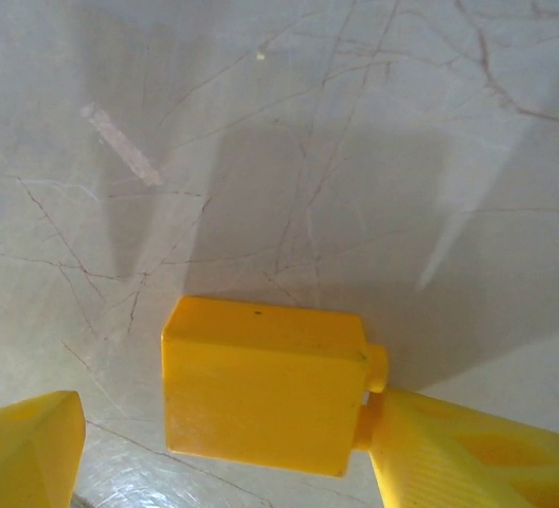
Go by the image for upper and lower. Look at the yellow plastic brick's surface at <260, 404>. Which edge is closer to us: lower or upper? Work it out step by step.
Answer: Normal (right, down, forward): x=-0.05, y=0.38, z=-0.92
Result: the upper edge
